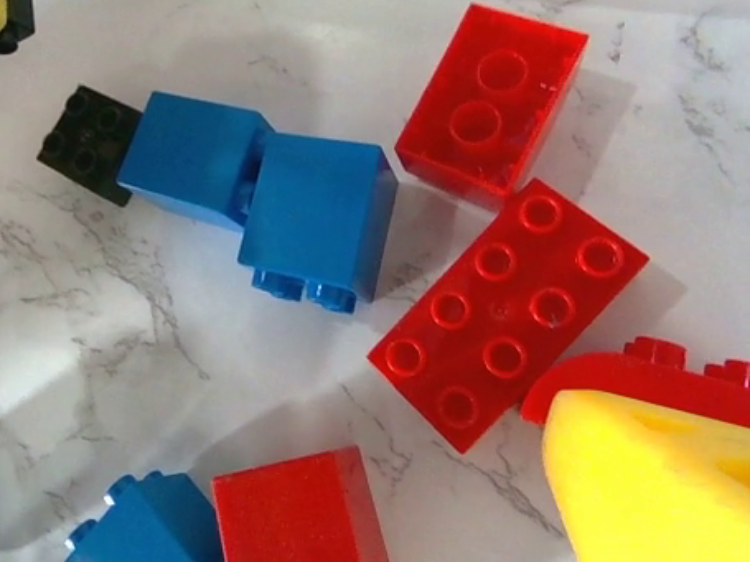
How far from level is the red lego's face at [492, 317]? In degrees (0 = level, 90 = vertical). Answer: 3 degrees
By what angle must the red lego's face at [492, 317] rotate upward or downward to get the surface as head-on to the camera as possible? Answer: turn it 10 degrees down
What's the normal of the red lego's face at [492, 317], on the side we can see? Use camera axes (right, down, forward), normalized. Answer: (-0.19, -0.22, -0.96)
